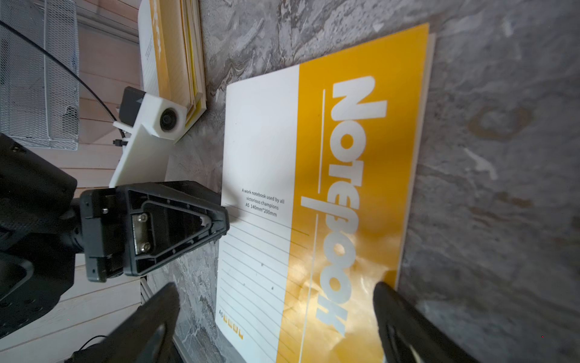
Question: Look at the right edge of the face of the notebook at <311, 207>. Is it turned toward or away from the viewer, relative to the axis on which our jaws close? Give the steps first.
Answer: Normal (right, down, forward): (-0.69, 0.03, -0.72)
Line between the fingertips: (1.00, 0.01, 0.05)
Result: toward

